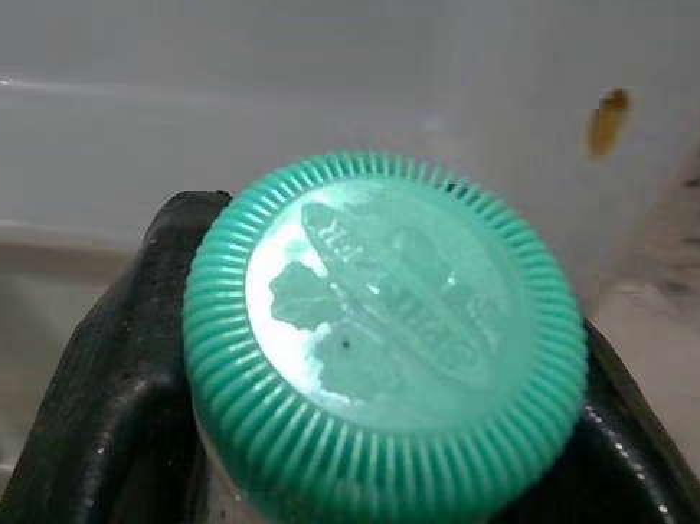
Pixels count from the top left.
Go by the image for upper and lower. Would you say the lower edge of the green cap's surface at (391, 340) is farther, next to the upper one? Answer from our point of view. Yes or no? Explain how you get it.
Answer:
Normal (right, down, forward): x=0.21, y=-0.29, z=-0.94
Result: No.
